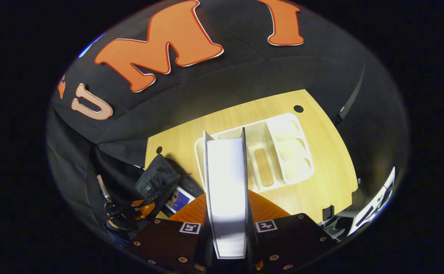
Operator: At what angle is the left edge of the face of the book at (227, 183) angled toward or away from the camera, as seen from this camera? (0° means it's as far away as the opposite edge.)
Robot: 1° away from the camera
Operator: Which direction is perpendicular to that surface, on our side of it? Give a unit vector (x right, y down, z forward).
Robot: (-0.06, -0.24, -0.97)
